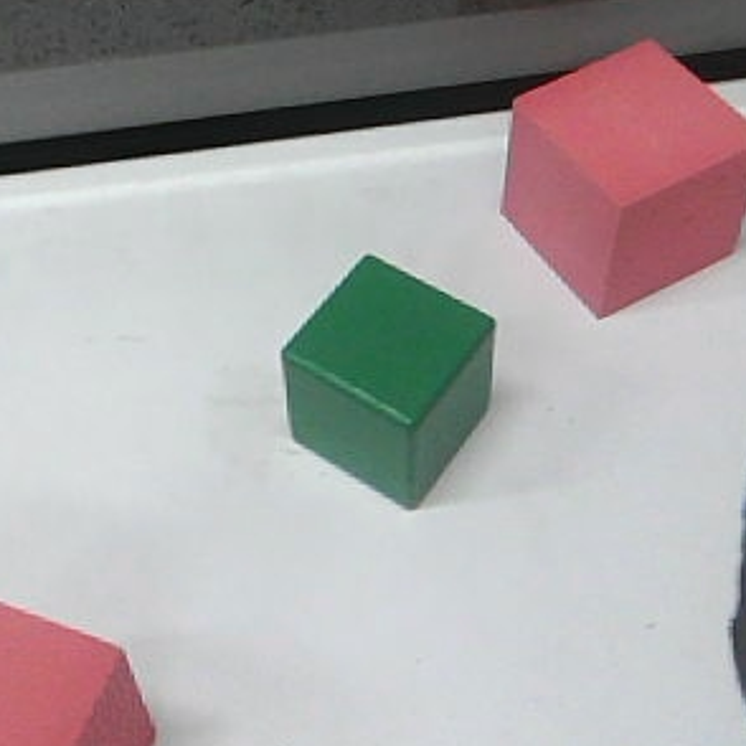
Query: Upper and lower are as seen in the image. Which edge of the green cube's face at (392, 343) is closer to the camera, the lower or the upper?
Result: lower
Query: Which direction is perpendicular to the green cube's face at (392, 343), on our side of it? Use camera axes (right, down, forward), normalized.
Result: [-0.03, -0.55, -0.84]
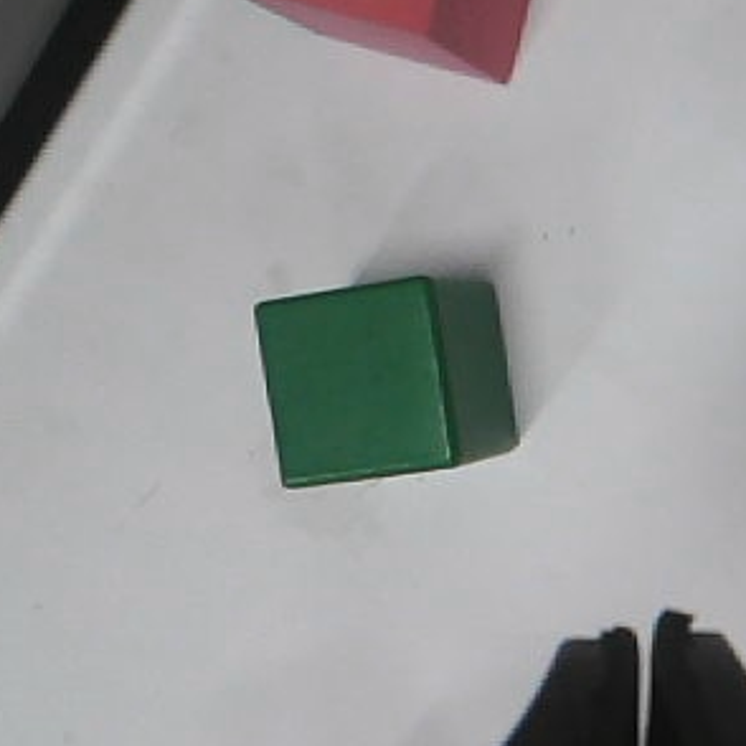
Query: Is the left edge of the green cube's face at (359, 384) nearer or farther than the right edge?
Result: farther
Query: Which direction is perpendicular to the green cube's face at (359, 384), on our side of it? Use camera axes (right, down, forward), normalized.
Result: [-0.45, 0.05, -0.89]
